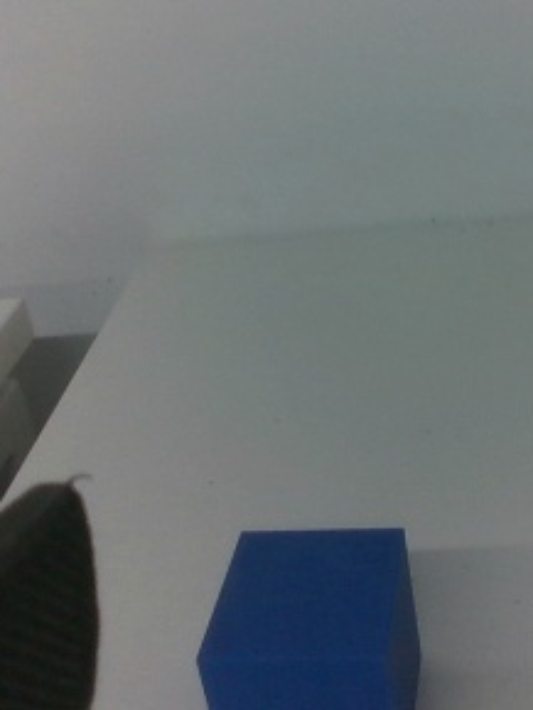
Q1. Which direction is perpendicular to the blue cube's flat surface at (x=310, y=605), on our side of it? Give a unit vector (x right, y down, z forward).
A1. x=-0.18, y=-0.83, z=-0.53

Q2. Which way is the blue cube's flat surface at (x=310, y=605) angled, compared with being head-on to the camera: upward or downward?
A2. up

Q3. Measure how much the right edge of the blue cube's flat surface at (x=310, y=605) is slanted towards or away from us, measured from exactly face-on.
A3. towards by 13 degrees

